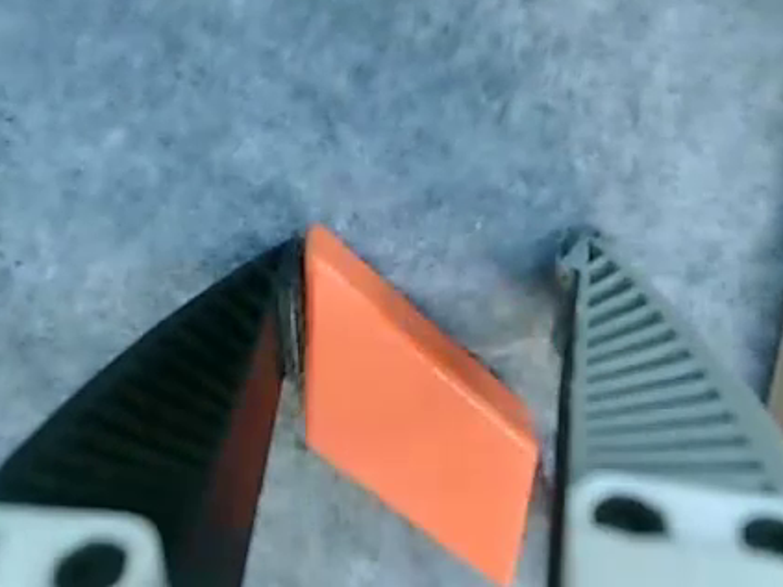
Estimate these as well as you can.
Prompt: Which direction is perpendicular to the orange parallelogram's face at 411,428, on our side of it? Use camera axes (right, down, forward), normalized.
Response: x=-0.02, y=0.59, z=-0.81

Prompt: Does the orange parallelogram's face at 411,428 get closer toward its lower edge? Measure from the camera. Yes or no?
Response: no

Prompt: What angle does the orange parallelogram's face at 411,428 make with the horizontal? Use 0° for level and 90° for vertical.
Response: 2°

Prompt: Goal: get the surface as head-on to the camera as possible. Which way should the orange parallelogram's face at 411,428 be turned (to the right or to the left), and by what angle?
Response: 0°

